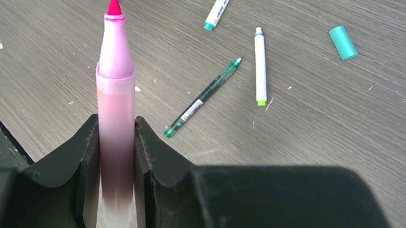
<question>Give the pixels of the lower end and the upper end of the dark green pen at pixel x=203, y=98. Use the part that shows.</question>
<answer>x=166, y=136 and x=241, y=58</answer>
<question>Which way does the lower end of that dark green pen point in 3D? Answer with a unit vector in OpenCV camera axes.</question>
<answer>x=-0.68, y=0.71, z=0.16</answer>
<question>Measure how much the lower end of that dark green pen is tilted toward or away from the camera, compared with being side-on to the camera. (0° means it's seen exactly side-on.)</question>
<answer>away from the camera by 8°</answer>
